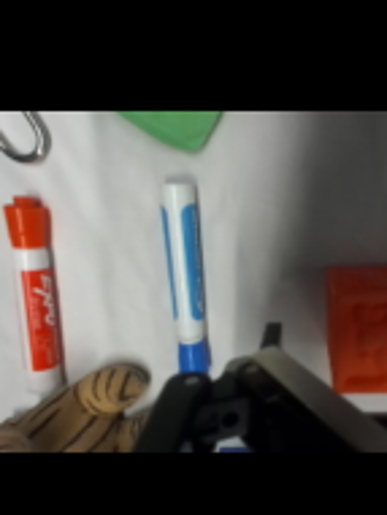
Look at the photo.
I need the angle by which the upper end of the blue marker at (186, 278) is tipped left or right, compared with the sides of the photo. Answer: left by 5°
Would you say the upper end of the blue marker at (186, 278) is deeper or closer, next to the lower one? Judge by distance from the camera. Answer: closer
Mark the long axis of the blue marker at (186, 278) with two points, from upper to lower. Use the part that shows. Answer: (177, 179) and (195, 374)
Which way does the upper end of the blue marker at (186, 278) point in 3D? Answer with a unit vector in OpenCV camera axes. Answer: [-0.06, -0.98, -0.19]
